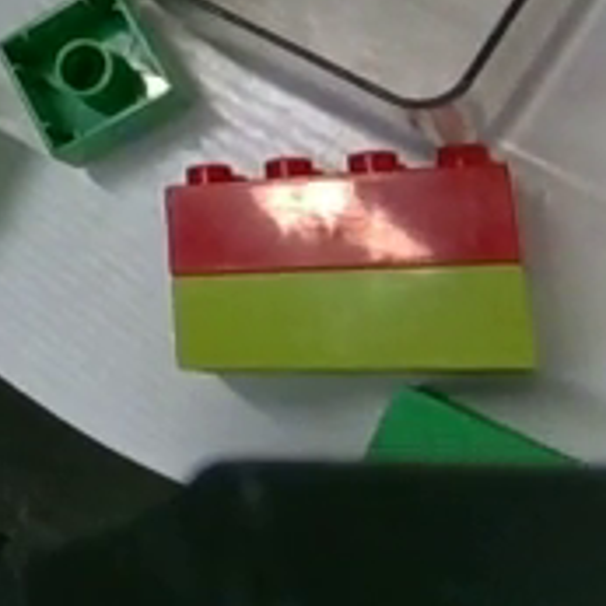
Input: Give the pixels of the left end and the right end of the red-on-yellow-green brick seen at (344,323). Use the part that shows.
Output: (174,325) and (531,320)
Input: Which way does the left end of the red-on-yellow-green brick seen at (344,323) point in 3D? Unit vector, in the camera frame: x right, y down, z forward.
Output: (-0.98, 0.06, 0.17)
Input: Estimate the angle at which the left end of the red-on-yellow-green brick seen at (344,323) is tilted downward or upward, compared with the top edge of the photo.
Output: 1° down
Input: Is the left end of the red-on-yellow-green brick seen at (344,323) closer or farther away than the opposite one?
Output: farther away
